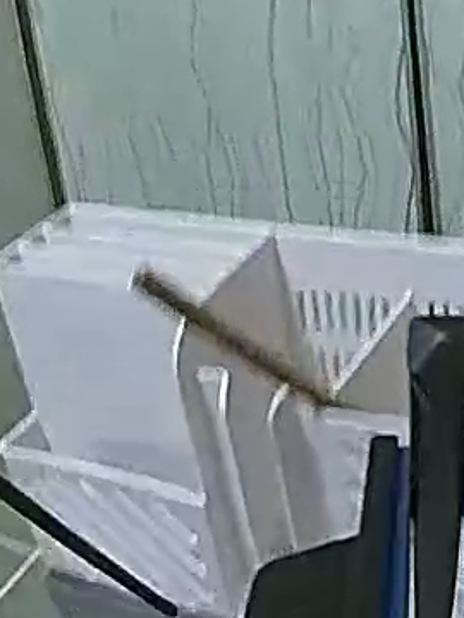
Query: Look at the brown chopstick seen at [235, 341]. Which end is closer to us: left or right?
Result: Left
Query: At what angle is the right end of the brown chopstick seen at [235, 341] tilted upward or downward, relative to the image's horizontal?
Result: 33° down
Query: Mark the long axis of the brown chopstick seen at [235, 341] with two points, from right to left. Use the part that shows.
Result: [337, 406] and [135, 275]
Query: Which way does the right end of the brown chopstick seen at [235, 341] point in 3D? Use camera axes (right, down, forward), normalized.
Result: (0.75, 0.50, 0.43)
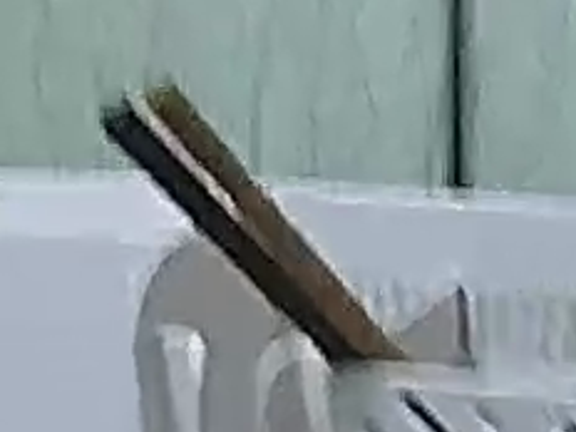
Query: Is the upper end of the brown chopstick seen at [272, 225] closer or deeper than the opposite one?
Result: Closer
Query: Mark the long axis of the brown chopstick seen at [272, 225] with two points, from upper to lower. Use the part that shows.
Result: [155, 87] and [391, 364]
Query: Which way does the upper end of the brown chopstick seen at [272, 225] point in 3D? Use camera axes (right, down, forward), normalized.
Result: (-0.59, -0.70, -0.41)
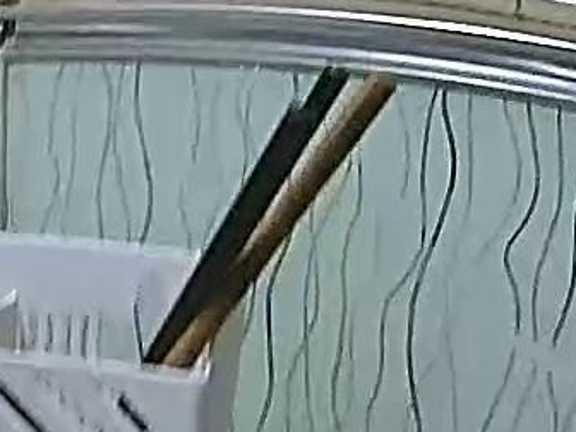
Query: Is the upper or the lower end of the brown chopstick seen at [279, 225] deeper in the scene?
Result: Lower
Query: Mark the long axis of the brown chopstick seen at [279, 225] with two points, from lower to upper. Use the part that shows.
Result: [173, 377] and [384, 74]
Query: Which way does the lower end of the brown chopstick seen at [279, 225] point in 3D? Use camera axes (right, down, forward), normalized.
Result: (-0.54, 0.79, 0.29)
